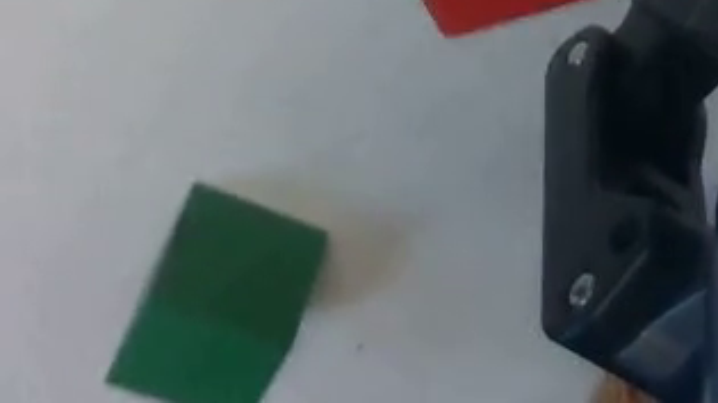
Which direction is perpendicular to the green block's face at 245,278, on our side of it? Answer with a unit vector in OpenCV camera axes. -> [0.36, -0.58, -0.73]
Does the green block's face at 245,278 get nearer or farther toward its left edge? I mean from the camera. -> nearer
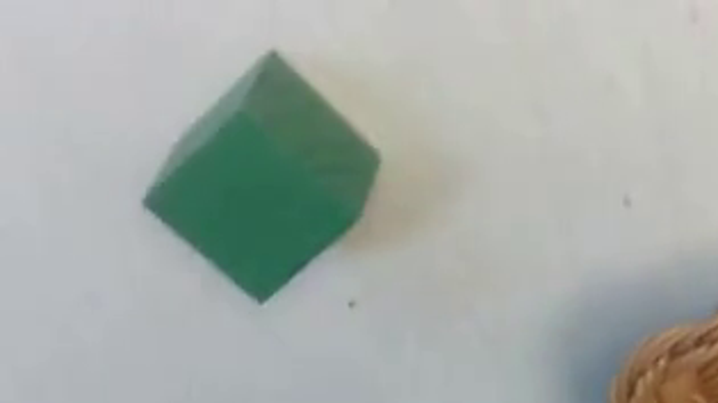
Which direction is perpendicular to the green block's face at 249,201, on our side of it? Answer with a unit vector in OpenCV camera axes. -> [-0.19, 0.45, -0.87]
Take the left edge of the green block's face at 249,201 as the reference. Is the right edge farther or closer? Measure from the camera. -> closer
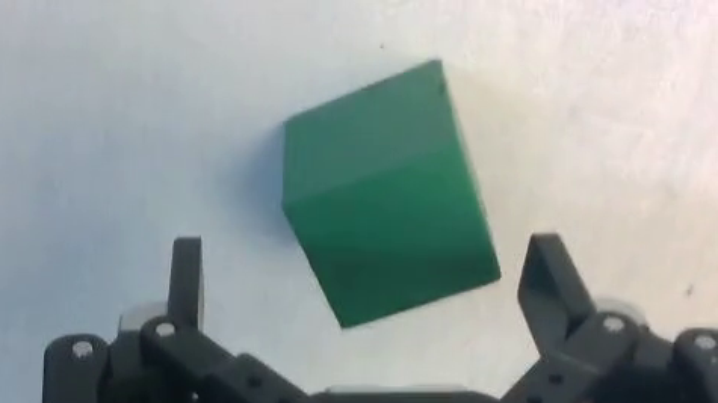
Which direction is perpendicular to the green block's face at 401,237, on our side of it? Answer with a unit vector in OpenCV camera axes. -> [0.02, 0.52, -0.85]
